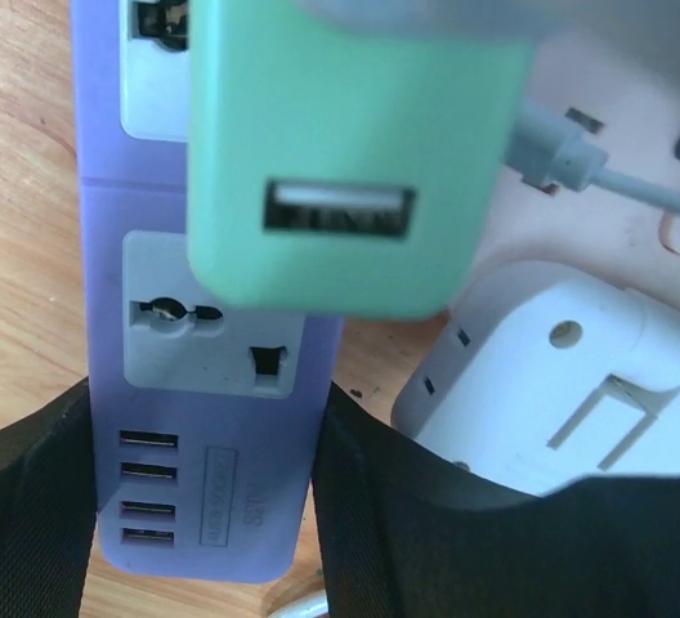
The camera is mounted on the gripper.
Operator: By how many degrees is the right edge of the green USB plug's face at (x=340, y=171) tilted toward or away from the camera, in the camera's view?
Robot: Away from the camera by 6°.
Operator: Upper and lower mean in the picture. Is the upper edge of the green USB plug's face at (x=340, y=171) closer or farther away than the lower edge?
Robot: Closer.
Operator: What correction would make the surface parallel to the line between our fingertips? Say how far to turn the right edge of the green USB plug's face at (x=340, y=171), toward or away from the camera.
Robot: Turn it away from the camera by 4°.
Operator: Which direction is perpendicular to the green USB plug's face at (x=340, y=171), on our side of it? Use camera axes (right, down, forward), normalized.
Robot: (0.10, 0.44, -0.89)
